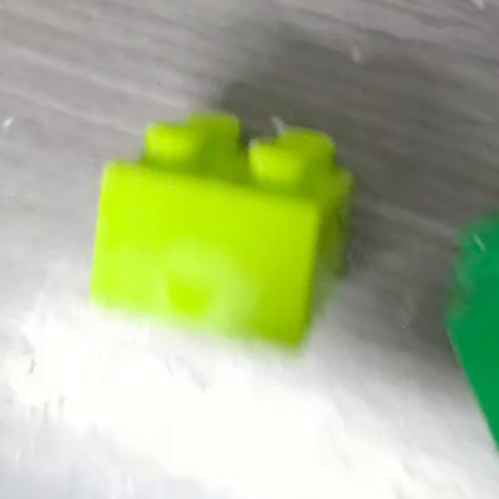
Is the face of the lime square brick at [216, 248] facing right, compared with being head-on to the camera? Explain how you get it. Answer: Normal (right, down, forward): x=-0.29, y=0.23, z=-0.93
Result: no
